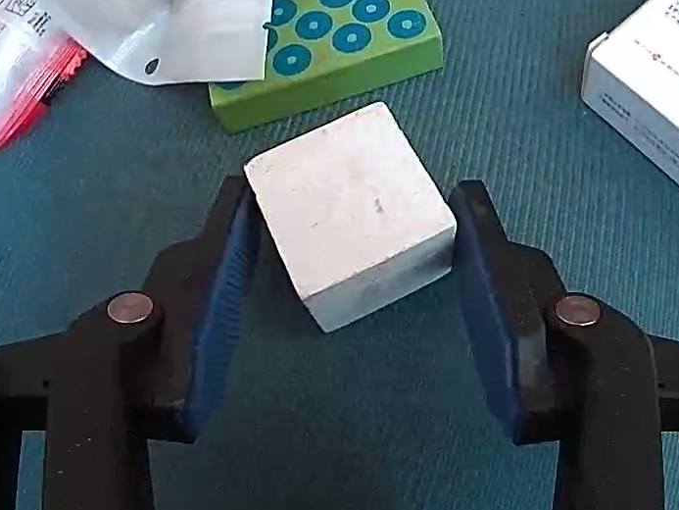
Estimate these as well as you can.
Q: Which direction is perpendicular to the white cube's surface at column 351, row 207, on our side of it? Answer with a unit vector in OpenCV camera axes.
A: (-0.11, -0.36, -0.93)
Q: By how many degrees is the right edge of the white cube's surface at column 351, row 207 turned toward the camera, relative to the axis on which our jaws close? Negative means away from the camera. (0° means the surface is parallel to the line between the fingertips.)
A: 6
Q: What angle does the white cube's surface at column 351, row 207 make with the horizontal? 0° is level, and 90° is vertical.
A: 4°.
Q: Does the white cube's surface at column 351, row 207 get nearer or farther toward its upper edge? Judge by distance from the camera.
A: Farther.
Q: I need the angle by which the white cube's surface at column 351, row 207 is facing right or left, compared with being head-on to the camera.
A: Left by 6°.
